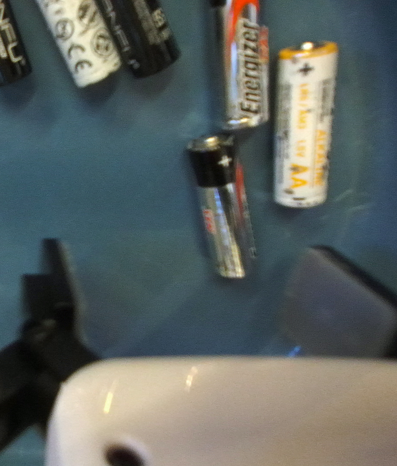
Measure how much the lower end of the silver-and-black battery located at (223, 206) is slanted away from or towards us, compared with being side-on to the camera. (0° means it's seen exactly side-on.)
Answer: 30° away
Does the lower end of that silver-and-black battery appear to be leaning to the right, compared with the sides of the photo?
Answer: yes
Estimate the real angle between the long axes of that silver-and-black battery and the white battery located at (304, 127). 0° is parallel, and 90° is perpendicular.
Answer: 8°
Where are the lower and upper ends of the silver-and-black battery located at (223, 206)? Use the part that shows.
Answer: (236, 278) and (211, 135)
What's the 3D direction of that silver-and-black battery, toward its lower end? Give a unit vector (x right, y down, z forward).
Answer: (0.15, 0.83, 0.53)
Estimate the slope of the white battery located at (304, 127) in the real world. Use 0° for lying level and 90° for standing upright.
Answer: 1°
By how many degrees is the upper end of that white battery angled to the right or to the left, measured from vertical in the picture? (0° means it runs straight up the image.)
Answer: 2° right
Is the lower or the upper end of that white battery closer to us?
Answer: upper
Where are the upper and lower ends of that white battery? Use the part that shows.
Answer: (307, 42) and (301, 207)
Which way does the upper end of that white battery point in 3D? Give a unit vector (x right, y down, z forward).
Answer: (-0.04, -0.89, -0.46)
